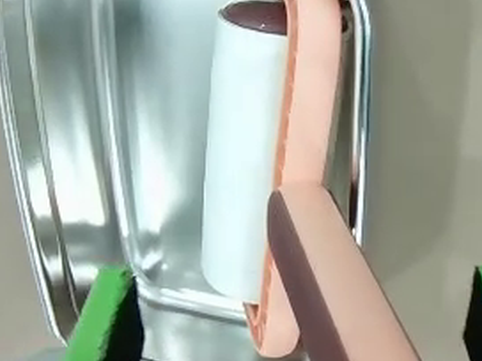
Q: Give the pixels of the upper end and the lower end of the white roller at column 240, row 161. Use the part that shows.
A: column 251, row 21 and column 231, row 303
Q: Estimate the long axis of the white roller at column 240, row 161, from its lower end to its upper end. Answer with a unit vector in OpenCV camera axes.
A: (0.07, -0.88, -0.47)
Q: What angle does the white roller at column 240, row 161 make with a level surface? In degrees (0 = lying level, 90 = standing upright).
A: 0°
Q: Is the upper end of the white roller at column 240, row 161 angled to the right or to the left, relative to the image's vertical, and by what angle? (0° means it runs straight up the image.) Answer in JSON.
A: {"direction": "right", "degrees": 4}
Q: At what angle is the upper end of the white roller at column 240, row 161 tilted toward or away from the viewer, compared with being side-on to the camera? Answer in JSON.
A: {"direction": "toward", "degrees": 28}
